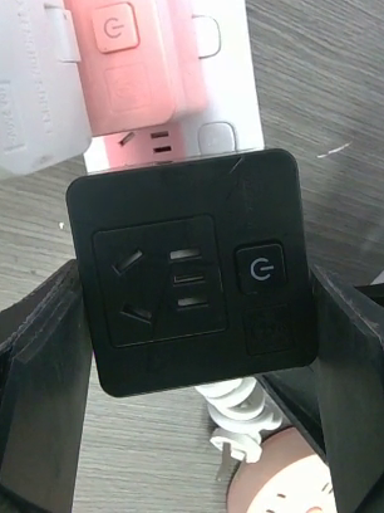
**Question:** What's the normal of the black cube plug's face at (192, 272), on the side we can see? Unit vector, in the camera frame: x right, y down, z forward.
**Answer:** (0.01, 0.23, -0.97)

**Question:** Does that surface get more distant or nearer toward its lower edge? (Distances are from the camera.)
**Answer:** more distant

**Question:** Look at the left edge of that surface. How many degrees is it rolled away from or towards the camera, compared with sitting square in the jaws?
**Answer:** 3 degrees towards the camera

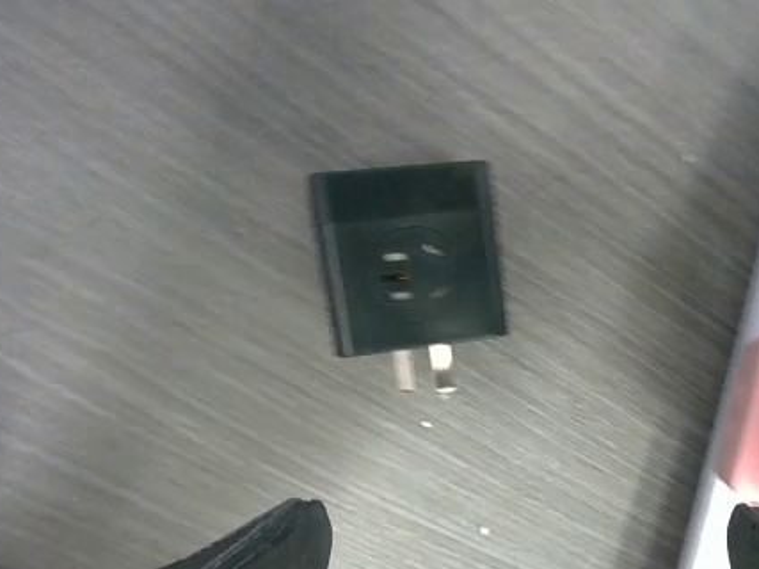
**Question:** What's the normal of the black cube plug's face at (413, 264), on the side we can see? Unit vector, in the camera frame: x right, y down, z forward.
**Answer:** (0.04, -0.01, -1.00)

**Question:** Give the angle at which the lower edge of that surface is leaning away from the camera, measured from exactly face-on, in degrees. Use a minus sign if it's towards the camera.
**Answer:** -2

